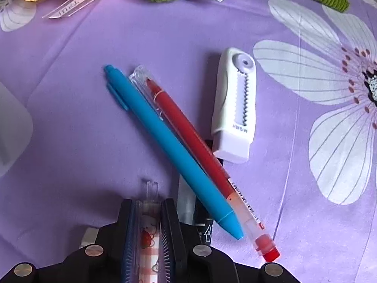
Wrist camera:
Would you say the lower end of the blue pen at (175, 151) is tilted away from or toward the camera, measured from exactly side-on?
toward the camera
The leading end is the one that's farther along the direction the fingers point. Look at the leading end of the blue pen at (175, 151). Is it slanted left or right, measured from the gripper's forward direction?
left
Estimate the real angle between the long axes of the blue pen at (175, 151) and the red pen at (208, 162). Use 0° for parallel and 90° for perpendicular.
4°
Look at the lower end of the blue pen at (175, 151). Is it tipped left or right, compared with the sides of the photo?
right
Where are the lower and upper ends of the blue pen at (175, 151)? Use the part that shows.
(243, 237) and (105, 66)
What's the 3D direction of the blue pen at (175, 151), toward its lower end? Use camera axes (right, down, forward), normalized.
(0.59, 0.69, -0.42)
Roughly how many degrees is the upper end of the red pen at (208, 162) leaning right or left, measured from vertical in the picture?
36° left
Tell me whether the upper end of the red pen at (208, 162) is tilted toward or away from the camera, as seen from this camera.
away from the camera
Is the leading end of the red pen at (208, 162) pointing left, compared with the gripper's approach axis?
yes
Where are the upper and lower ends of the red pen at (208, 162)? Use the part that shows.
(135, 68) and (275, 259)
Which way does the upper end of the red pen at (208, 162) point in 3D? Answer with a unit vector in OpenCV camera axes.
(-0.55, -0.73, 0.41)
